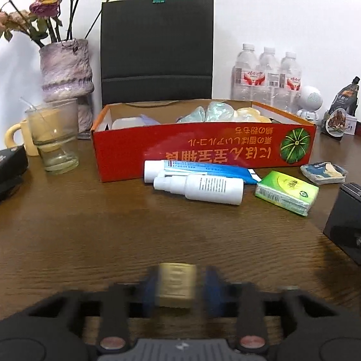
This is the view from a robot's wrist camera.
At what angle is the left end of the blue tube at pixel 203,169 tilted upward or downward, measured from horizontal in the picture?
Up by 4 degrees.
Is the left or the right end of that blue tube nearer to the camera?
Left.
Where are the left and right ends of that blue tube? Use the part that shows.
144,165 and 261,174
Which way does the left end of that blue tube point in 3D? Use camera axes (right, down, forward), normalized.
x=-0.97, y=-0.05, z=-0.22
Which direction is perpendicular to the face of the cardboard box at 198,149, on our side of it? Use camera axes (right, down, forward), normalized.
x=0.21, y=0.49, z=-0.85
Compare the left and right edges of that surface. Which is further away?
Right.
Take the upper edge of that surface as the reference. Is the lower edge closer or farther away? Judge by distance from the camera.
Farther away.
